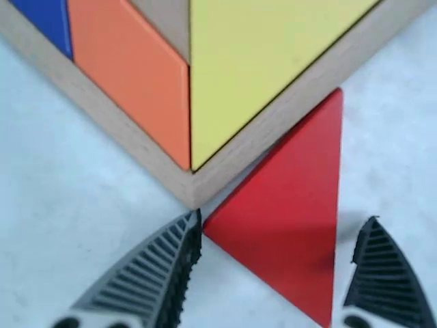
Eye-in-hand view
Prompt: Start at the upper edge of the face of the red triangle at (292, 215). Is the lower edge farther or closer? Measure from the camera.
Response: farther

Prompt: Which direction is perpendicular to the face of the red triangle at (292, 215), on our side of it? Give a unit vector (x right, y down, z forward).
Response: x=-0.06, y=0.31, z=-0.95

